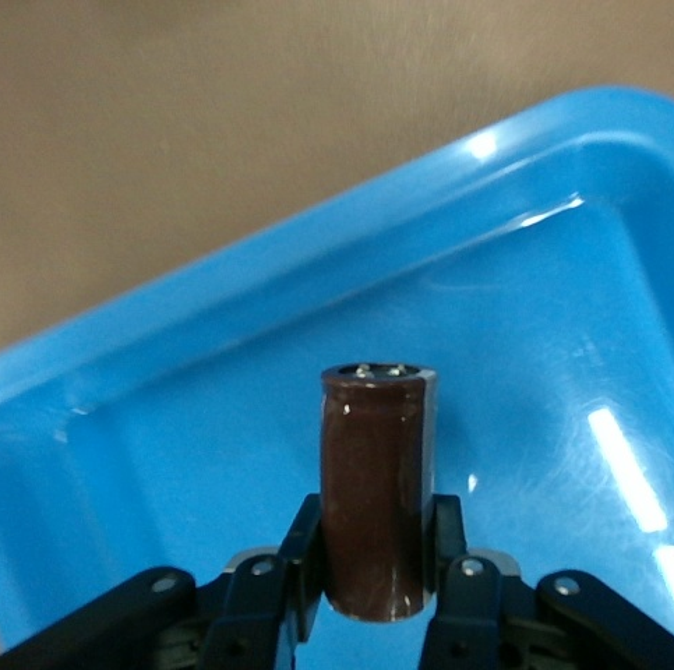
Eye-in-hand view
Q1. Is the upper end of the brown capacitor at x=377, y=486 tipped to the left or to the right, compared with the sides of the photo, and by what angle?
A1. 0 deg

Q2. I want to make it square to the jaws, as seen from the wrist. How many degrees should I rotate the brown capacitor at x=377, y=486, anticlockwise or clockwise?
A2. turn it anticlockwise by 1 deg

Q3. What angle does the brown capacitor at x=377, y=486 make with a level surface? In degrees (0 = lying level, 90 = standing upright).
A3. 3 deg

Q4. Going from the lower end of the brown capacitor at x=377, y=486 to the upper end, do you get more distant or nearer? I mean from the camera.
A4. nearer

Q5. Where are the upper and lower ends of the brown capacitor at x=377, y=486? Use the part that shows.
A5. x=377, y=365 and x=378, y=620

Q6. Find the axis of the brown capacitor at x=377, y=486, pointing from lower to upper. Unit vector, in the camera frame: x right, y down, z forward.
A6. x=-0.01, y=-0.99, z=-0.10

